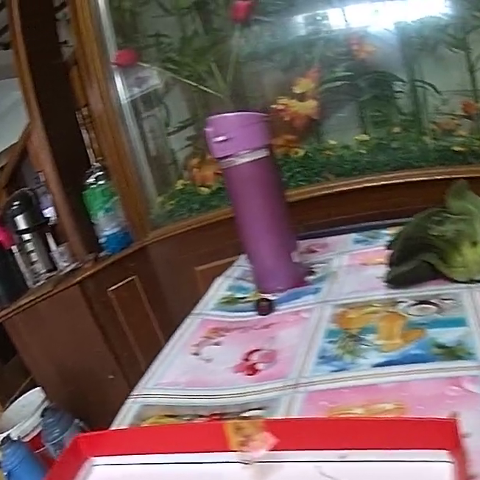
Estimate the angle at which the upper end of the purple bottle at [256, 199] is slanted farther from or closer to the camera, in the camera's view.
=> Closer to the camera by 9°.
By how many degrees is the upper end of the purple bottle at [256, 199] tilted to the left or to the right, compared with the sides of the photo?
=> To the left by 14°.
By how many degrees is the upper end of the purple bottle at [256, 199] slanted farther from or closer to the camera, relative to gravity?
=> 0°.
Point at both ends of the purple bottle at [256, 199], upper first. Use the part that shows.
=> [235, 108] and [280, 292]
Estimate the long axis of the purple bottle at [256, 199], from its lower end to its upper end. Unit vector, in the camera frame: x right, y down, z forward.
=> [-0.28, -0.93, -0.22]
